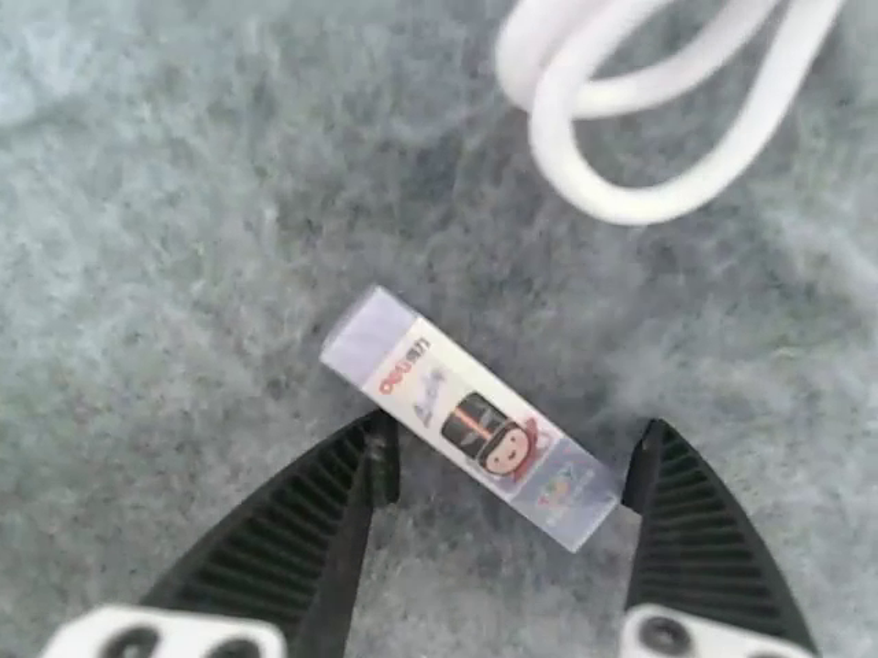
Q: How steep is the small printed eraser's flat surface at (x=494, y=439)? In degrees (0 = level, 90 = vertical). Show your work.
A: Normal (right, down, forward): (0.05, 0.18, -0.98)
Up: (0.01, 0.16, -0.99)
Result: 3°
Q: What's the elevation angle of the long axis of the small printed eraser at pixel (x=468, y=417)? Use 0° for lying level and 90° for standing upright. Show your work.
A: Ends: right (x=600, y=526); left (x=343, y=315)
Axis, left to right (right, down, forward): (0.76, 0.64, 0.15)
Up: (0.01, 0.16, -0.99)
Result: 2°
